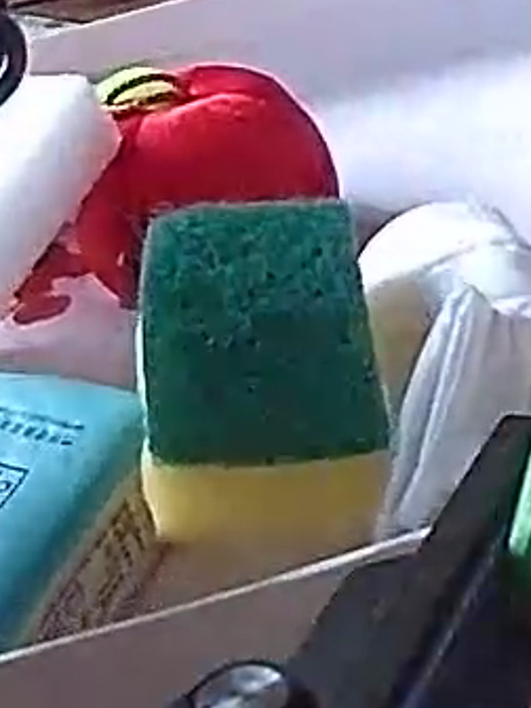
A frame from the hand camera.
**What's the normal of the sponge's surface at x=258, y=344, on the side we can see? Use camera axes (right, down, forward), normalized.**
[-0.08, -0.65, -0.76]

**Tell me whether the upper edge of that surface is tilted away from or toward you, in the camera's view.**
Away.

